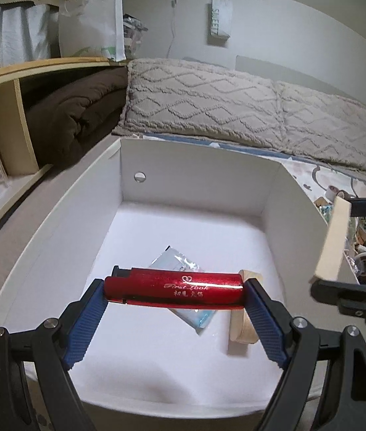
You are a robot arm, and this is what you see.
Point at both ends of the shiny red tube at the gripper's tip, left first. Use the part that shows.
(104,282) and (244,292)
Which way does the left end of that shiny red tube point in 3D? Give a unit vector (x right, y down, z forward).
x=-1.00, y=-0.08, z=-0.05
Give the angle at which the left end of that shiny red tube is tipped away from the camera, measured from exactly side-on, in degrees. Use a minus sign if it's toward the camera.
-2
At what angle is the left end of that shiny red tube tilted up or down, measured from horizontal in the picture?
4 deg up
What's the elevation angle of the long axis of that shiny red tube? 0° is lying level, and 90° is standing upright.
2 deg
